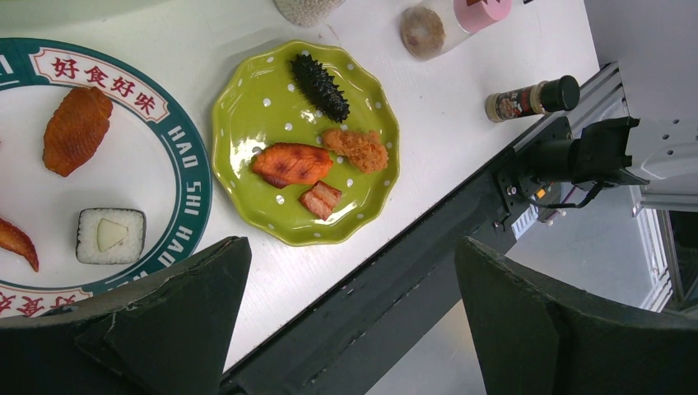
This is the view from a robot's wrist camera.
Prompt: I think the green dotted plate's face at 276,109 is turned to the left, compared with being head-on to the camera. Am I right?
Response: no

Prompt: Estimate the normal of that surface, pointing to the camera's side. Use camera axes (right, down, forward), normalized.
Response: (0.49, 0.04, -0.87)

